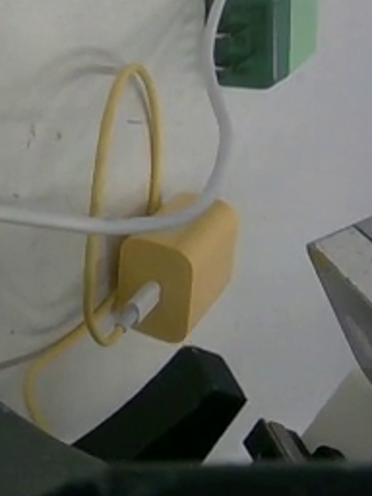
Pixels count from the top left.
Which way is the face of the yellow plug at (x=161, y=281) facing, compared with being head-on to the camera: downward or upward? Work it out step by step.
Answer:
Normal (right, down, forward): x=-0.42, y=0.42, z=-0.81
Result: Downward
